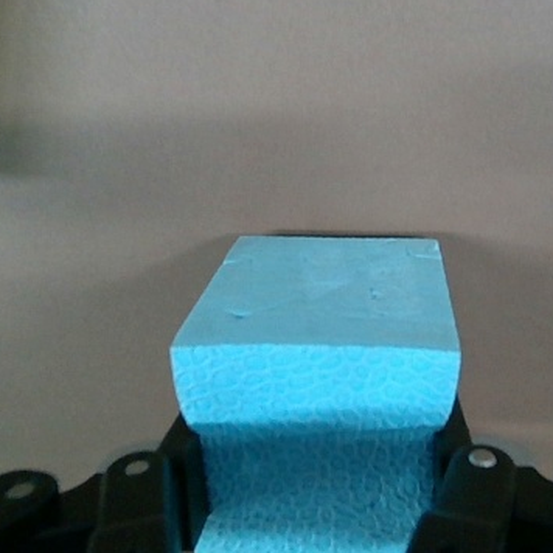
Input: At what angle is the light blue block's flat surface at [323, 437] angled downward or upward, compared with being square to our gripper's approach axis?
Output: 11° downward
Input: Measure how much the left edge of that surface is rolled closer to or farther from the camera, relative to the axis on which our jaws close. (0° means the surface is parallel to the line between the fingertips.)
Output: 1° closer to the camera
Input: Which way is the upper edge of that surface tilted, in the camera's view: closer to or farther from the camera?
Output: closer to the camera
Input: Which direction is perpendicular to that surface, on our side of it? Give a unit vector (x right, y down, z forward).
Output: [-0.10, 0.44, -0.89]
